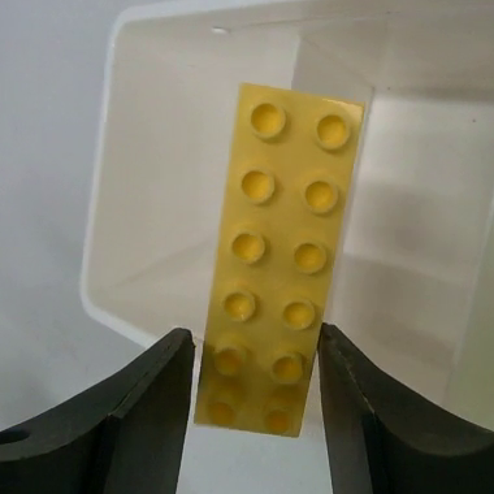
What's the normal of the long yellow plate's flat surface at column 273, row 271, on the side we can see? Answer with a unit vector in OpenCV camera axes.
x=-0.03, y=0.16, z=-0.99
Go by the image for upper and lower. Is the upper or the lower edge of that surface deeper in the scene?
lower
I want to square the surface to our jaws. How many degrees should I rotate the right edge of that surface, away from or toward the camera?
turn it 1 deg toward the camera
